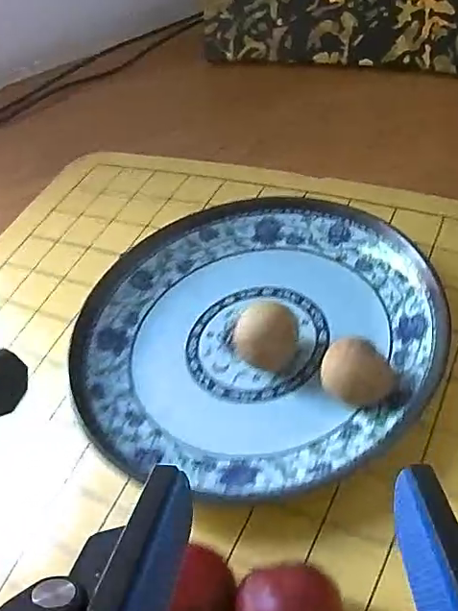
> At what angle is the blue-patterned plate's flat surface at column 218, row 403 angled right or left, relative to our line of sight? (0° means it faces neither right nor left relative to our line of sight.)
left by 15 degrees
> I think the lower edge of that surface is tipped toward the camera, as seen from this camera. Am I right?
yes
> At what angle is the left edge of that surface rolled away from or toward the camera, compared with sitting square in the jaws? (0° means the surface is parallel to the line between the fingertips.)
away from the camera by 7 degrees
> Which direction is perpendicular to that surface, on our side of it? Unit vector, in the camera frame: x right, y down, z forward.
[-0.21, -0.66, -0.73]
